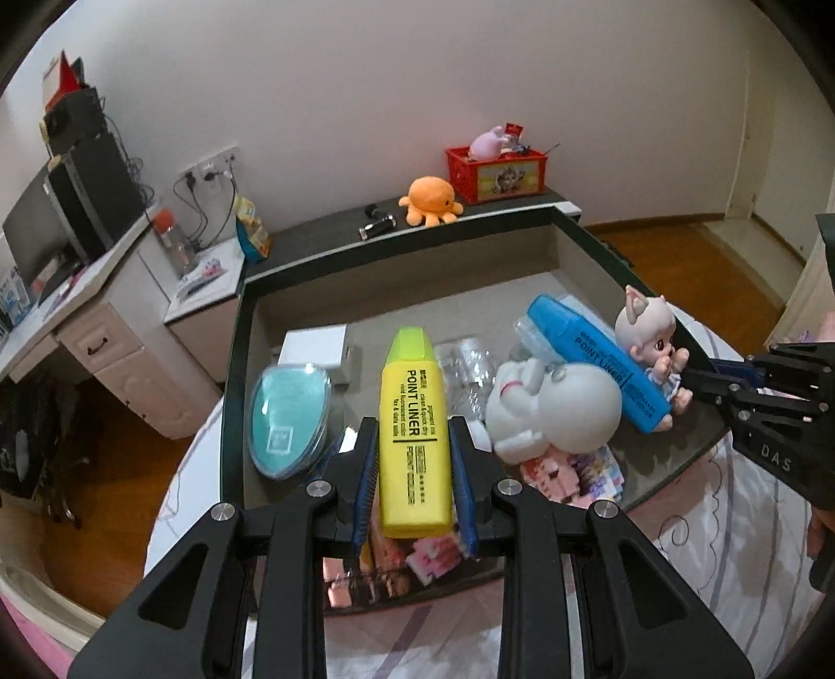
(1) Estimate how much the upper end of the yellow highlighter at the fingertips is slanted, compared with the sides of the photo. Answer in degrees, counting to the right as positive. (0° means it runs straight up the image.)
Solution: -1
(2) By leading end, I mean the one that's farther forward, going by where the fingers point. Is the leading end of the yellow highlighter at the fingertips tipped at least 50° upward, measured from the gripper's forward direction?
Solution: Nope
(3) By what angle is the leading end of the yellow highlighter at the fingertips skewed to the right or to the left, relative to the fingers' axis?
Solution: 0°
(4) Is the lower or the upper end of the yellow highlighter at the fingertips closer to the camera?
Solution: The lower end
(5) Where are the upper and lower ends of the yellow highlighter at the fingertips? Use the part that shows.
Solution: 411,327 and 414,538
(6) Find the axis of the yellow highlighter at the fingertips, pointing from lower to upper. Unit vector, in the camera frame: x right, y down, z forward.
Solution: [-0.03, -0.77, 0.64]
